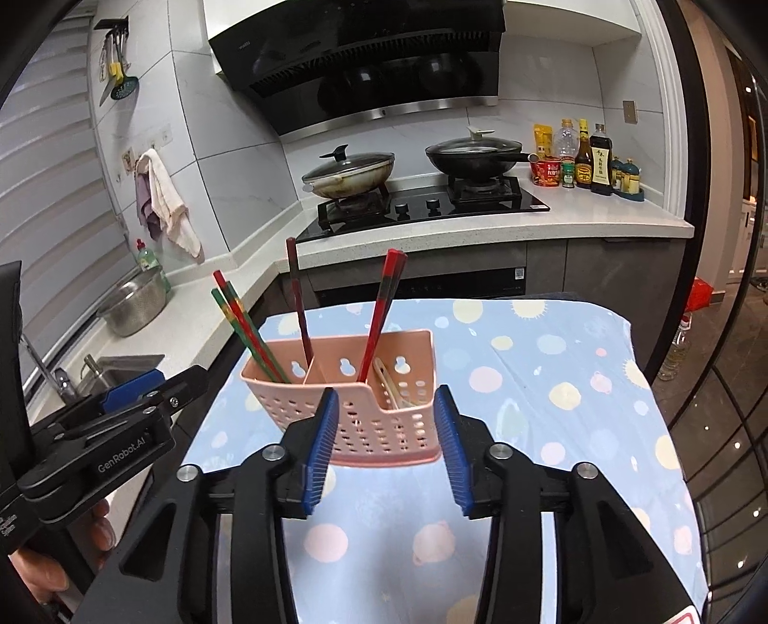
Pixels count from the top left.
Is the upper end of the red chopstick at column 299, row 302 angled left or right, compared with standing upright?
right
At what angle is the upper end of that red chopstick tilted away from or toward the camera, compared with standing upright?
5 degrees away
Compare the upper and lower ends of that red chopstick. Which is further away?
lower
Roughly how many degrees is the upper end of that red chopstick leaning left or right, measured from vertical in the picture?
9 degrees left
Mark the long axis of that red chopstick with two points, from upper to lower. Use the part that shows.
column 289, row 237 and column 311, row 366
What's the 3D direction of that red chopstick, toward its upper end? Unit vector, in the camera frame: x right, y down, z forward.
x=-0.04, y=-0.90, z=-0.43
